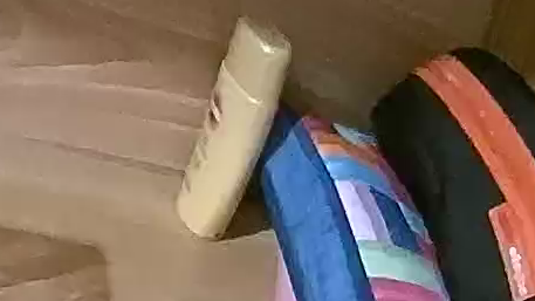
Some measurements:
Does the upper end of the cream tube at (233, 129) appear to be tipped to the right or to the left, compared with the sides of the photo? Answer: Right
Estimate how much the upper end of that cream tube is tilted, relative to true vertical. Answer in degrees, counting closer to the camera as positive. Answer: 1
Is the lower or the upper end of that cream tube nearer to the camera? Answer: Upper
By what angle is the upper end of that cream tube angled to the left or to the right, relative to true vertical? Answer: 0 degrees
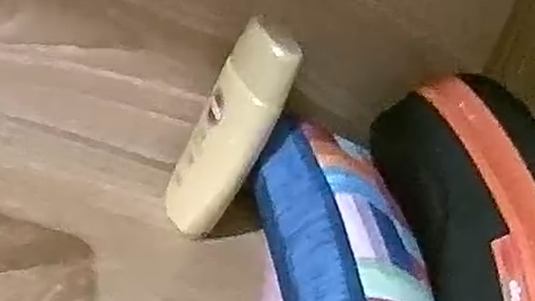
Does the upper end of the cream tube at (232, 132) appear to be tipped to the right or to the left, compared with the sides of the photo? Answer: Right
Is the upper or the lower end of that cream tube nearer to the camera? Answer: Upper
